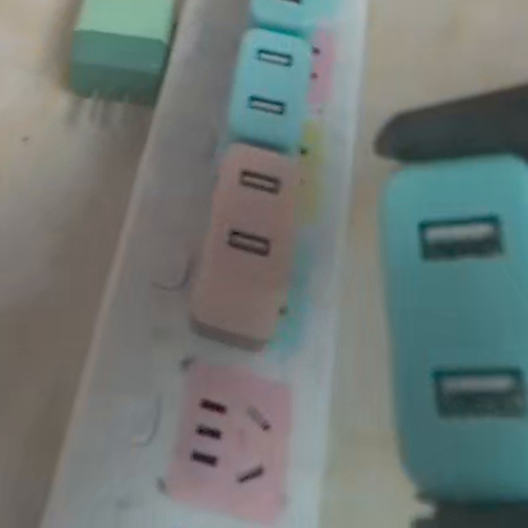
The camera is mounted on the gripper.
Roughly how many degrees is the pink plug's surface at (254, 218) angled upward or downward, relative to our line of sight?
up by 24°
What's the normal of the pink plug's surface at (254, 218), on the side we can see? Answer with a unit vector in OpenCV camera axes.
(0.12, -0.37, -0.92)
